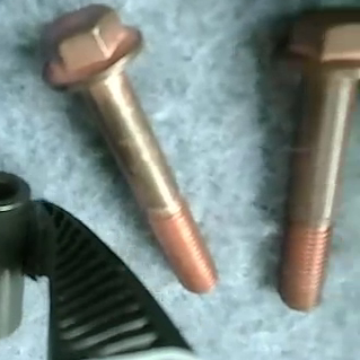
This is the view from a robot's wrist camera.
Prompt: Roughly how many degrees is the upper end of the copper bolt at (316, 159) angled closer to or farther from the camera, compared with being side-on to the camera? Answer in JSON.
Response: {"direction": "closer", "degrees": 36}

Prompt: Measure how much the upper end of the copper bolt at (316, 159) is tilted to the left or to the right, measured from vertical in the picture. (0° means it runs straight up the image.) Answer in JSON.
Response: {"direction": "right", "degrees": 6}

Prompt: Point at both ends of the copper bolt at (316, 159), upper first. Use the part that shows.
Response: (330, 9) and (301, 310)

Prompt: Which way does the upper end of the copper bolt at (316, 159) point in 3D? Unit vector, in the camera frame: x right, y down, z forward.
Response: (-0.02, -0.81, -0.59)

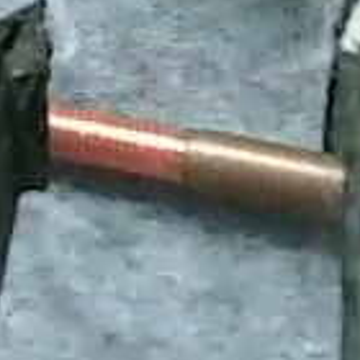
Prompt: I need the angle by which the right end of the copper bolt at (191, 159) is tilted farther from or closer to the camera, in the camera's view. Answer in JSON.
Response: {"direction": "farther", "degrees": 4}

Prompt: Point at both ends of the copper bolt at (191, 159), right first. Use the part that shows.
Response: (341, 188) and (45, 130)

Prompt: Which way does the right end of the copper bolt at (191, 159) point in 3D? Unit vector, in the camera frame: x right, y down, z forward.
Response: (0.98, 0.18, 0.05)

